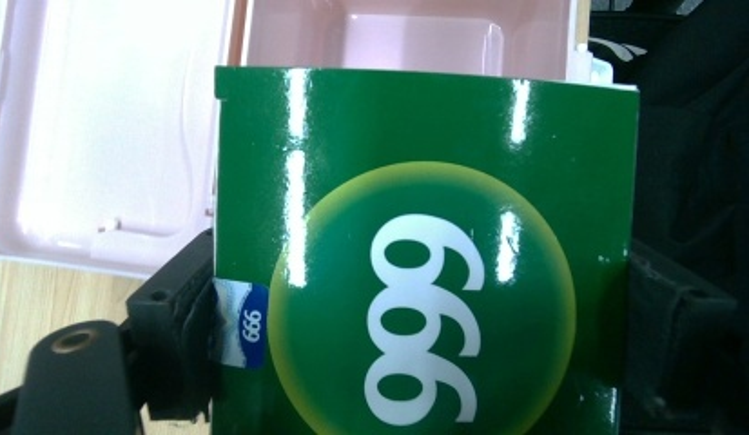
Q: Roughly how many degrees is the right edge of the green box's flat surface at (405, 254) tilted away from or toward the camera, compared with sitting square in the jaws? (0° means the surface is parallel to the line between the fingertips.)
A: 0 degrees
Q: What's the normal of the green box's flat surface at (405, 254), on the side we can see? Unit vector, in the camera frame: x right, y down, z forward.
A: [0.02, 0.04, -1.00]
